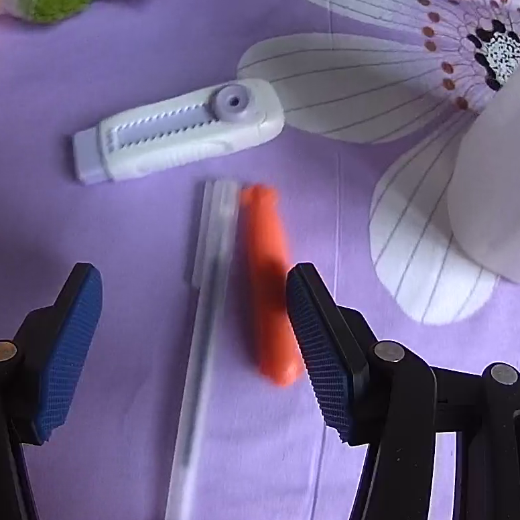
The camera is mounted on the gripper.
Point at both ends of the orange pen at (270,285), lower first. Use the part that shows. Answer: (279,386) and (258,184)
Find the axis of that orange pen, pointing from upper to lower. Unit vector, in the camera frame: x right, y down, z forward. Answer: (0.11, 0.99, -0.09)
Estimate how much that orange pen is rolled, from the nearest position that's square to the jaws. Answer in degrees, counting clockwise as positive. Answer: -6
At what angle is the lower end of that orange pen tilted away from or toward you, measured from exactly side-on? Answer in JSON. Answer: {"direction": "toward", "degrees": 1}
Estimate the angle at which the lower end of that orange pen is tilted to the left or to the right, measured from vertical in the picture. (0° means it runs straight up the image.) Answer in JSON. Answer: {"direction": "right", "degrees": 6}
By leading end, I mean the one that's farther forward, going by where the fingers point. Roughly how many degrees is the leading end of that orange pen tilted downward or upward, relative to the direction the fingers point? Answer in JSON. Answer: {"direction": "up", "degrees": 56}
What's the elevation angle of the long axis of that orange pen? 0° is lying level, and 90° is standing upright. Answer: 3 degrees
